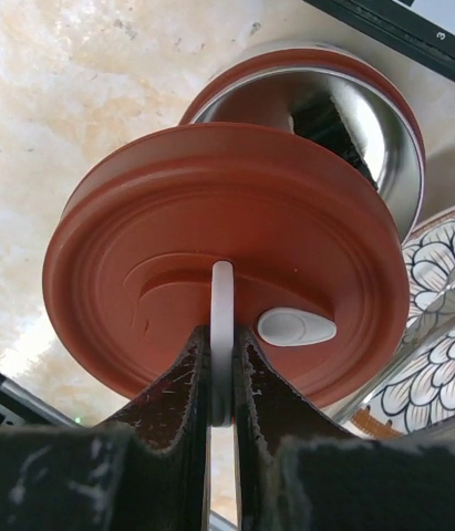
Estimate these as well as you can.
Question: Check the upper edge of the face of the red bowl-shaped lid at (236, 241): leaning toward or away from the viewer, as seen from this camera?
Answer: toward the viewer

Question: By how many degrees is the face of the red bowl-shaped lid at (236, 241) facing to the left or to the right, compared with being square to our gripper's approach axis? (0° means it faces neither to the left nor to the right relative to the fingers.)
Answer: to the left by 6°

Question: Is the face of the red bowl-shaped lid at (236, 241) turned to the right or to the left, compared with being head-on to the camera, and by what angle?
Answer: to the left by 6°

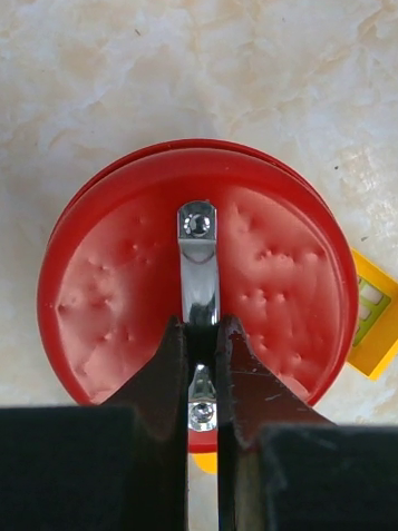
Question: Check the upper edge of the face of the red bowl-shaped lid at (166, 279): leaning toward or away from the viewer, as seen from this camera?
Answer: toward the viewer

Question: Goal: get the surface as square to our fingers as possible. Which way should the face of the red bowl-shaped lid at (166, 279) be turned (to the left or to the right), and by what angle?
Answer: turn it to the left by 9°

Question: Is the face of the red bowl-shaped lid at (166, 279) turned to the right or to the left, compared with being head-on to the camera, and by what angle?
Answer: to the right by 2°

